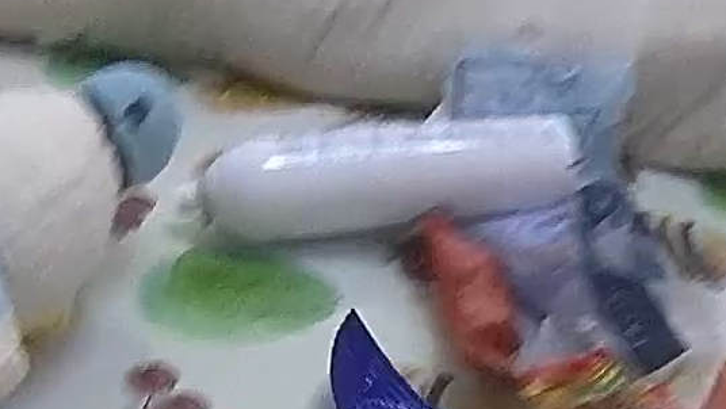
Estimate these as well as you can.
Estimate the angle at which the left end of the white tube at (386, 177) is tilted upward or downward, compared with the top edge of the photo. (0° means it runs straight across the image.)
Downward by 7 deg

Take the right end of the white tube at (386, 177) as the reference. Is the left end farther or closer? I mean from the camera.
Closer

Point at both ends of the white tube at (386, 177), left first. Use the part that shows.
(197, 204) and (578, 156)

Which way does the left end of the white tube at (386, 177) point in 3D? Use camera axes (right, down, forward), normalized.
x=-0.97, y=0.12, z=-0.21

